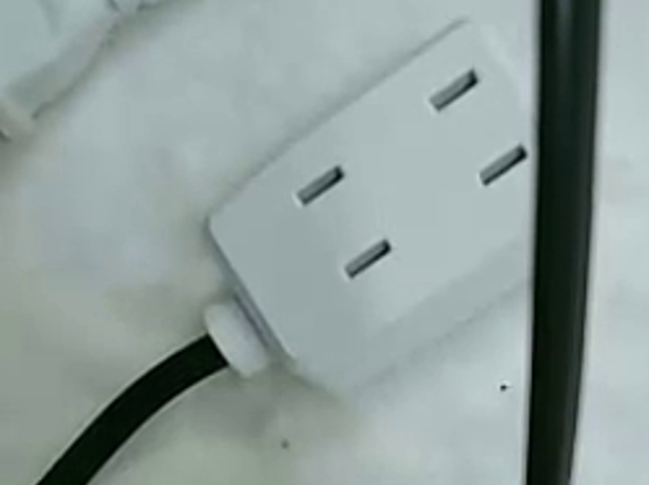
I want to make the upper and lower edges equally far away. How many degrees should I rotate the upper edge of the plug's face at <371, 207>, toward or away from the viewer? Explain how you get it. Normal (right, down, forward): (-0.29, -0.25, -0.92)
Result: Turn it 17° toward the viewer
